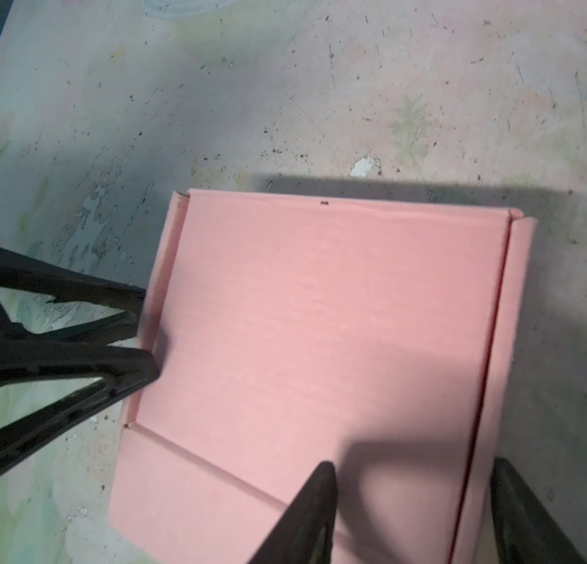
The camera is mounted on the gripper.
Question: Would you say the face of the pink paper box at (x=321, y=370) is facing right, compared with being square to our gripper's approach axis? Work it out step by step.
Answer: Normal (right, down, forward): (-0.64, -0.19, -0.74)
Fingers: (0.29, -0.42, 0.86)
Result: Nope.

